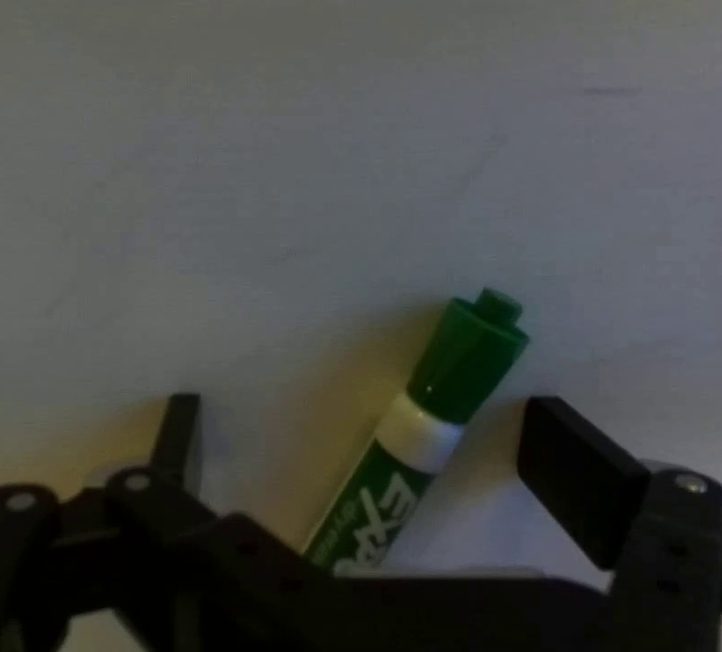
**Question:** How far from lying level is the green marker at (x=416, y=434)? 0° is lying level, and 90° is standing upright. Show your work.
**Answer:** Ends: upper (x=502, y=293); lower (x=331, y=575)
Axis, lower to upper (right, down, forward): [0.45, -0.85, -0.26]
Up: [0.17, 0.38, -0.91]
Result: 1 deg

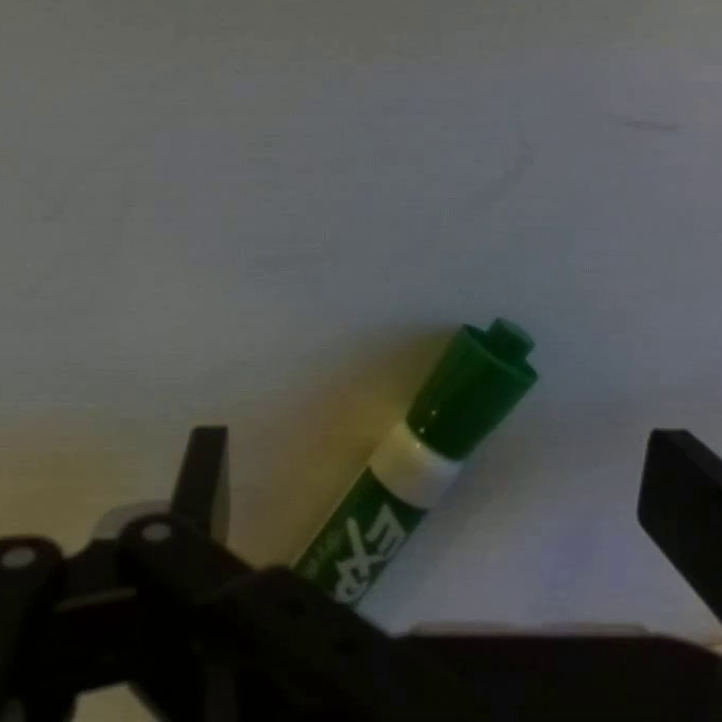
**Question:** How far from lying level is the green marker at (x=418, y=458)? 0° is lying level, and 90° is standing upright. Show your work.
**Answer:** Ends: upper (x=519, y=327); lower (x=317, y=589)
Axis, lower to upper (right, down, forward): [0.54, -0.78, -0.33]
Up: [0.09, 0.42, -0.90]
Result: 1 deg

